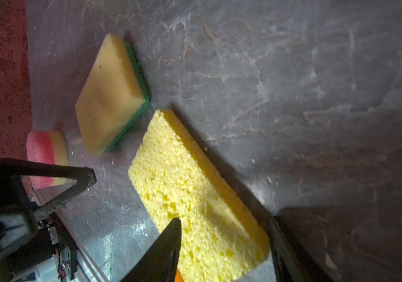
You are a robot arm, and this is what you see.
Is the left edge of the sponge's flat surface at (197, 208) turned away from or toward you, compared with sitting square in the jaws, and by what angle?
away by 32 degrees
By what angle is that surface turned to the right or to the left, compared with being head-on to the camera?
left by 43 degrees
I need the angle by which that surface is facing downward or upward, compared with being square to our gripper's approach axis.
up by 24 degrees
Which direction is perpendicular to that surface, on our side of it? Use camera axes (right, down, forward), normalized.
[-0.64, 0.06, -0.77]
